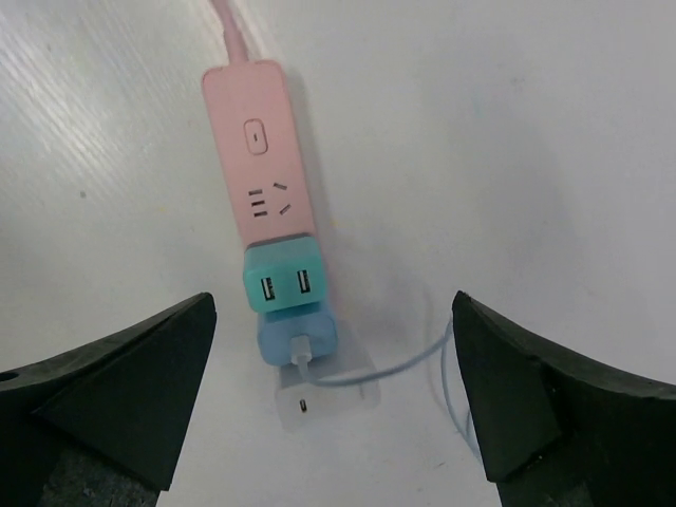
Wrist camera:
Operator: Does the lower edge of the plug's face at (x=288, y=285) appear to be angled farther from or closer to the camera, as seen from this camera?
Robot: farther from the camera
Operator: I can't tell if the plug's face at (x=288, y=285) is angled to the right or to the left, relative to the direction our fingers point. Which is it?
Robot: to the right
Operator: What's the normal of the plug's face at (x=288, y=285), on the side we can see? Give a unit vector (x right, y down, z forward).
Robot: [0.14, 0.31, -0.94]
